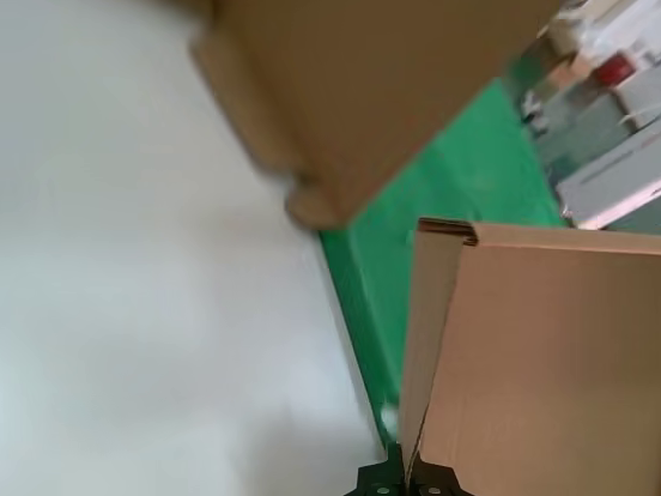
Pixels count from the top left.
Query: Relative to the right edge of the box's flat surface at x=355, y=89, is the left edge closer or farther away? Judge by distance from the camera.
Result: Farther away
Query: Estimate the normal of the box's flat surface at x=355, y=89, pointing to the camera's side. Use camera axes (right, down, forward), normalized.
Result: x=-0.70, y=0.17, z=-0.70
